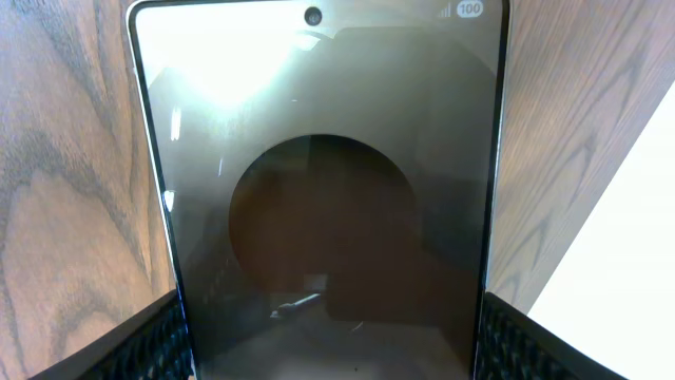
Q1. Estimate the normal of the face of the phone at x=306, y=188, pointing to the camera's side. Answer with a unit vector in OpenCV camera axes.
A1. (-0.03, 0.29, -0.95)

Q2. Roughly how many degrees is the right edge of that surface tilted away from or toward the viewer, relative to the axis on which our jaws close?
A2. toward by 1°

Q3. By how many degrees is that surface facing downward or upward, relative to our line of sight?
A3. down by 17°

